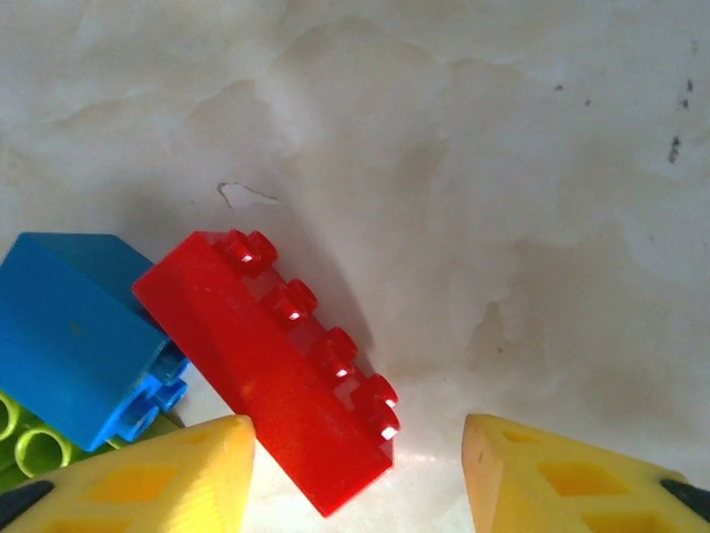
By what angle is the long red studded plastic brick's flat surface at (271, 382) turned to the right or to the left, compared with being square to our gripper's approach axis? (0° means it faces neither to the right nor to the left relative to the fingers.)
1° to the left.
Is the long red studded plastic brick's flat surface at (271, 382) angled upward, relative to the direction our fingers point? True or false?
True.
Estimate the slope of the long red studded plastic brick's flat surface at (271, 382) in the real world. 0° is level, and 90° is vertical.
2°.
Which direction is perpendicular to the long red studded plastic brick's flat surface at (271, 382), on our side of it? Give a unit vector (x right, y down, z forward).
x=-0.02, y=0.05, z=-1.00
